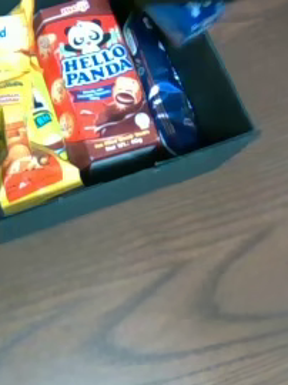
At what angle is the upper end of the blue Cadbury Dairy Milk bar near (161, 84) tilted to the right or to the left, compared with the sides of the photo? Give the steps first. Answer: Ends: upper (133, 14); lower (187, 152)
Result: To the left by 21 degrees
